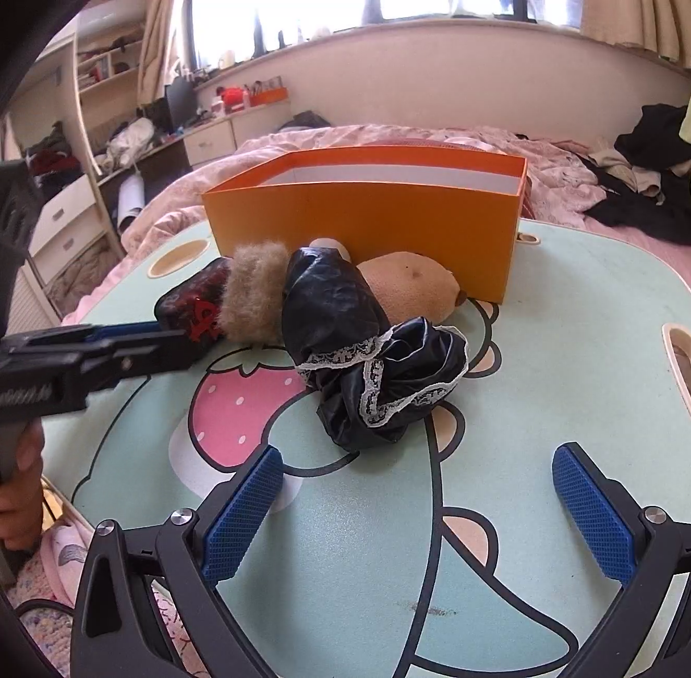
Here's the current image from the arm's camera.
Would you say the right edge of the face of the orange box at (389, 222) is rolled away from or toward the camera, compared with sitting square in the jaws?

Toward the camera.

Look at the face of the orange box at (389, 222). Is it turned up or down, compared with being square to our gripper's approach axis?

Down.

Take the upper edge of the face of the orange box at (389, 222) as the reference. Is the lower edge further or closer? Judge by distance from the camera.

Further.

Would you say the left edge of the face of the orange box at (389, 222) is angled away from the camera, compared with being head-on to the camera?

Yes.

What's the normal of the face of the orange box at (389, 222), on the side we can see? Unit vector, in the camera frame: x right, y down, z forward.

(-0.43, 0.68, -0.59)

